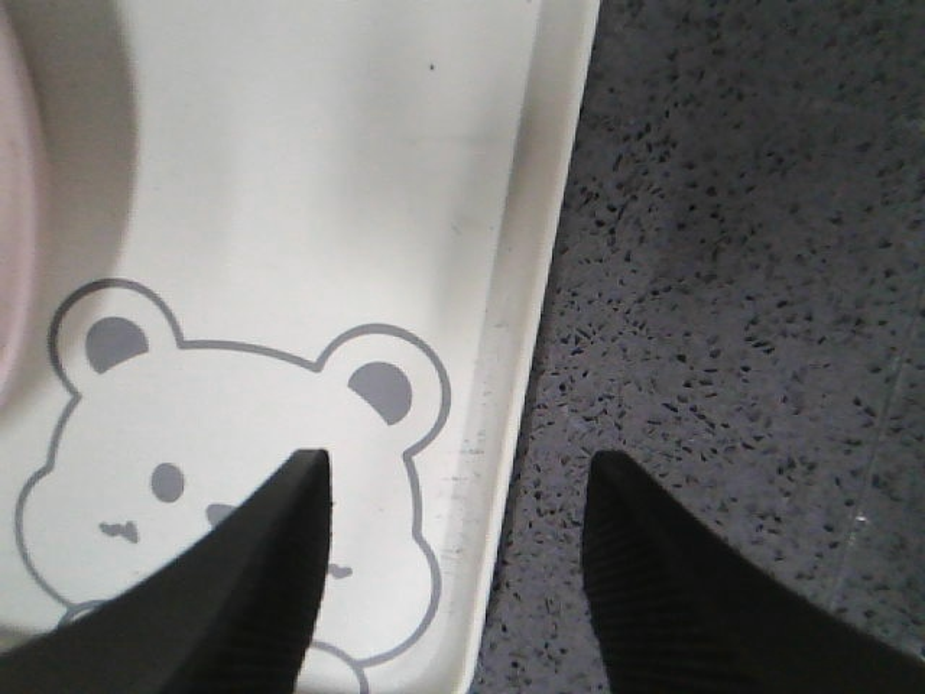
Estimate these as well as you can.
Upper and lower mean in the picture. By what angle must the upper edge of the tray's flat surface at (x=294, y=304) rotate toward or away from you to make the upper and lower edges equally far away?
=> Turn it 5° away from me
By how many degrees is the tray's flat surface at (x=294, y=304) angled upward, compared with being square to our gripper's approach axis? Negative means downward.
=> 15
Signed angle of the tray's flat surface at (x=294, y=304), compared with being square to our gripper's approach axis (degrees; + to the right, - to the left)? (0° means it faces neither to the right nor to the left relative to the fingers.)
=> -5
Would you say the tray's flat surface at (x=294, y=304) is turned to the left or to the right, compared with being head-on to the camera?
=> Left
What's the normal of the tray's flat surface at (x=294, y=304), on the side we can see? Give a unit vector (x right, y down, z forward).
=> x=-0.07, y=0.14, z=-0.99
